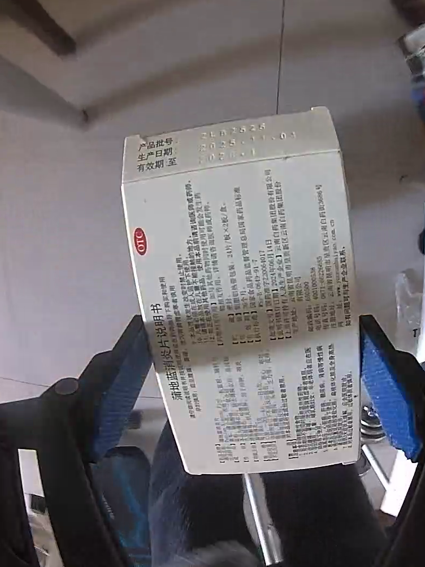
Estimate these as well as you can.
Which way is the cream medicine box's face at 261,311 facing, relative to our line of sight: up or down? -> down
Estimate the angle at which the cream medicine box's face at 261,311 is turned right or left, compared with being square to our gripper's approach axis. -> 2° left
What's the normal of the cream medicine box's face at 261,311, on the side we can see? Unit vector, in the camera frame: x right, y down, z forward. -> (-0.14, 0.23, -0.96)
